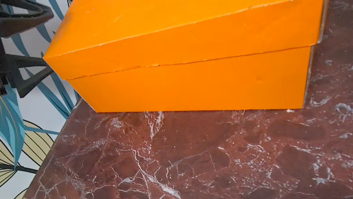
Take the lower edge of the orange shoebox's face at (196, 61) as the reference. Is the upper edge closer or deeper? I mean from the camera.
Closer.
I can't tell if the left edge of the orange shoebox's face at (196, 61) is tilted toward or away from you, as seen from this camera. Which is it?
Away.
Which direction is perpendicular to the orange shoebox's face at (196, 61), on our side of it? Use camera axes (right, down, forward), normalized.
x=-0.29, y=0.78, z=-0.56
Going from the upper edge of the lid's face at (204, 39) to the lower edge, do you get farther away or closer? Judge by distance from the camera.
Farther away.
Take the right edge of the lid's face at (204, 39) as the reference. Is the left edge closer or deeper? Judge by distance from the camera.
Deeper.
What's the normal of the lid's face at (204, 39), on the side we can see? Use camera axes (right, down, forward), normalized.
x=-0.31, y=0.76, z=-0.58
